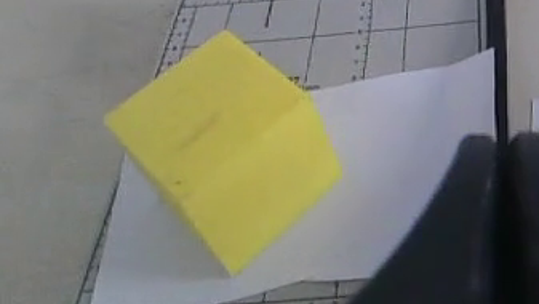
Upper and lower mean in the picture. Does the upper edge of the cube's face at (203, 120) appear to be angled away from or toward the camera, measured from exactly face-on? away from the camera
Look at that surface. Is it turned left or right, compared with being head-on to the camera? left
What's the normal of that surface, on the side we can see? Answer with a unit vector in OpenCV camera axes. [-0.29, -0.53, -0.80]
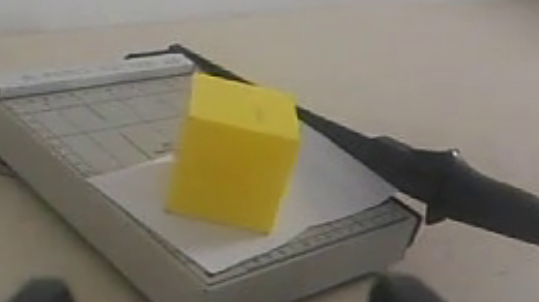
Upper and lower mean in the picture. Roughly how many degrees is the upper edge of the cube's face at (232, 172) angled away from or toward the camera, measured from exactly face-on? 31° toward the camera
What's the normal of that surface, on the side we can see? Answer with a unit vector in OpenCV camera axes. [0.03, 0.49, -0.87]
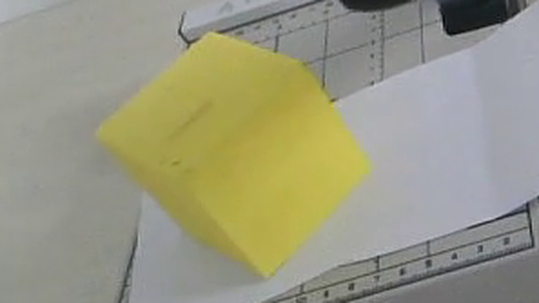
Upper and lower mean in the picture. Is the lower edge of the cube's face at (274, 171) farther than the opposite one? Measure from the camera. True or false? true
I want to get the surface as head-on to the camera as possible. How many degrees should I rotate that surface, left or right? turn it 35° left
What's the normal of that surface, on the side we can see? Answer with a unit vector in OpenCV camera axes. [0.54, 0.27, -0.80]
